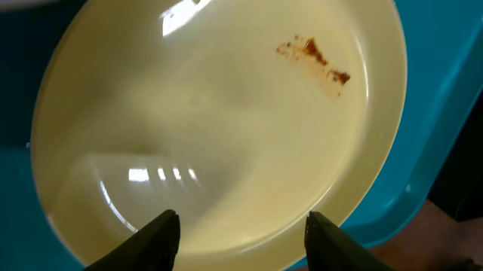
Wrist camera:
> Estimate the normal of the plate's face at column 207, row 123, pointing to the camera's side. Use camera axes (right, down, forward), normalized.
x=0.40, y=0.35, z=-0.85
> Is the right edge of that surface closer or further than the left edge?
further
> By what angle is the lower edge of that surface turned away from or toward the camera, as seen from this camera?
away by 19°
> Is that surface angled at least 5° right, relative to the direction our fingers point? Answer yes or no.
yes
